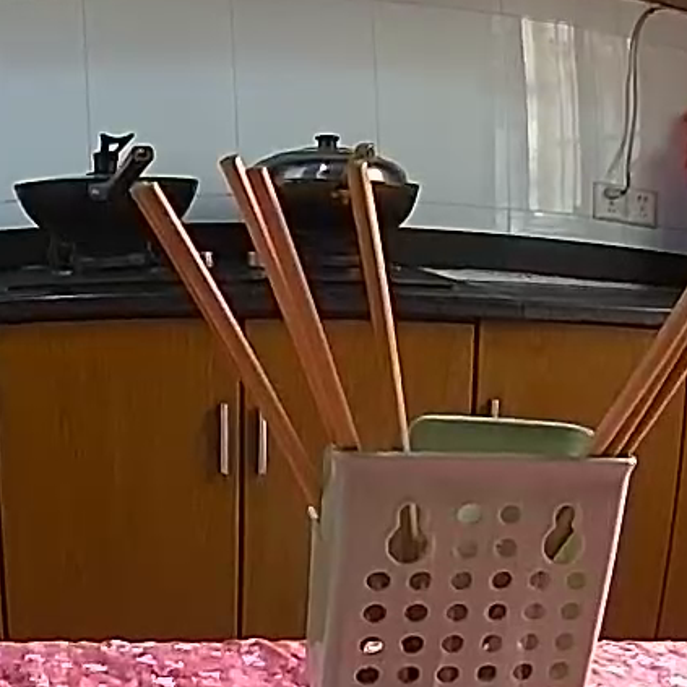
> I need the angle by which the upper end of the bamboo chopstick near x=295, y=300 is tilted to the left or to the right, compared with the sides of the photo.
20° to the left
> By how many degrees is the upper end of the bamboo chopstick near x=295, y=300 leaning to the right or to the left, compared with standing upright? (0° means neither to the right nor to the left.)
20° to the left
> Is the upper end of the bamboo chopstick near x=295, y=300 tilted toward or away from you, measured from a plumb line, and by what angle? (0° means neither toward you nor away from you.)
25° toward me
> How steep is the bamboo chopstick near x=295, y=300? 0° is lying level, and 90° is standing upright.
59°
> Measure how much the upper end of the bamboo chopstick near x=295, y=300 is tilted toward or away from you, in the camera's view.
28° toward me
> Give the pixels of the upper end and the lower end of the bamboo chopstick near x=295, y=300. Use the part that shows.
x=237, y=152 and x=347, y=451
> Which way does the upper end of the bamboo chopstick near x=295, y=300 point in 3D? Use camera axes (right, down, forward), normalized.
[-0.26, -0.82, -0.51]
